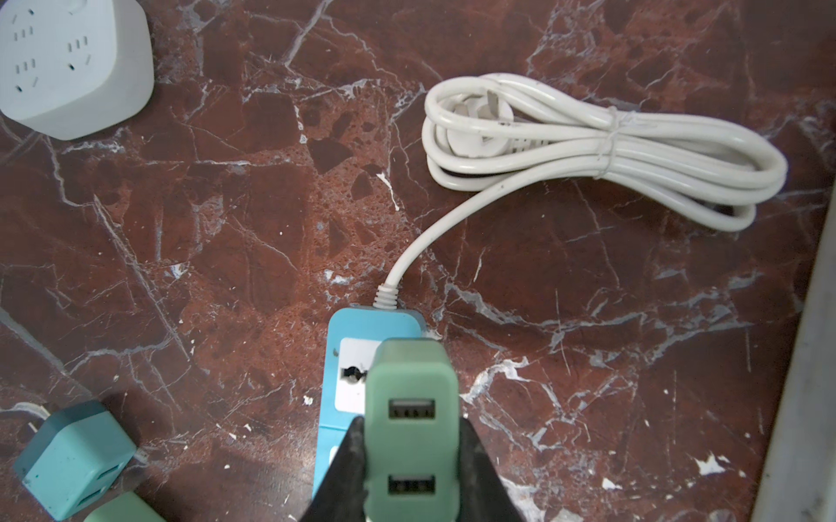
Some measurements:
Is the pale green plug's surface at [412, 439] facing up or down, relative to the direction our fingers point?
up

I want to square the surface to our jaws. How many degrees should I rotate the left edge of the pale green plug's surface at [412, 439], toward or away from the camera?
0°

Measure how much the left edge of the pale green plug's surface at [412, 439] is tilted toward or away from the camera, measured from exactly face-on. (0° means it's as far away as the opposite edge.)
toward the camera by 2°

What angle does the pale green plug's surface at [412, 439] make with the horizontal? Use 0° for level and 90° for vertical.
9°

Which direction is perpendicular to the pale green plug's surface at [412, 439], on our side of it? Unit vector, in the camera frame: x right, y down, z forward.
[0.06, -0.11, -0.99]

